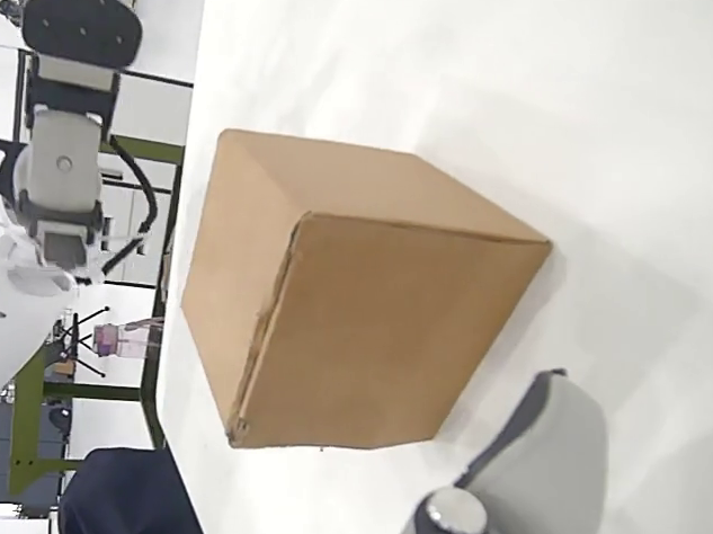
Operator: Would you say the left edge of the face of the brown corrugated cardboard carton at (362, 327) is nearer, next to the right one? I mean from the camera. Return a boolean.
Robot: True
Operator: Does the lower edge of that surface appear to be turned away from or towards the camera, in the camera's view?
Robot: Away
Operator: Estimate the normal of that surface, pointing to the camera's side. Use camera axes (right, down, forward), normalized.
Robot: (0.38, 0.45, -0.80)
